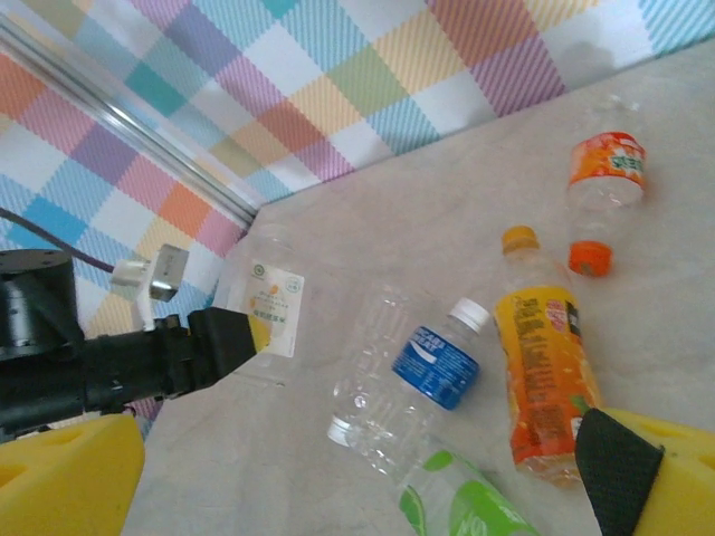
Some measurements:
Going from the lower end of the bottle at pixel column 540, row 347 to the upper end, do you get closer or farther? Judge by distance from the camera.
Farther
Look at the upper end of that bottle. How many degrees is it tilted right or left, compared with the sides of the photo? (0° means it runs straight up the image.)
7° left
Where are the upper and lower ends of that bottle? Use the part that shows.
column 525, row 225 and column 556, row 483
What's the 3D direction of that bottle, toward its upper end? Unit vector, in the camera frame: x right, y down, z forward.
[0.16, -0.74, 0.65]
